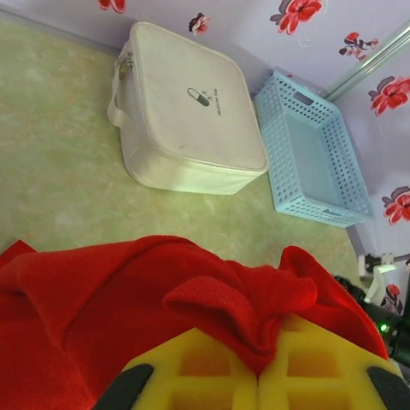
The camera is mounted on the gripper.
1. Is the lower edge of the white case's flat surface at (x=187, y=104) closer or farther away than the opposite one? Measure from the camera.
closer
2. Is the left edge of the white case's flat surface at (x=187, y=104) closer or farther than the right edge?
closer
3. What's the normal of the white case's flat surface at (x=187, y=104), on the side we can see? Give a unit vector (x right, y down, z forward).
x=0.53, y=-0.41, z=-0.74
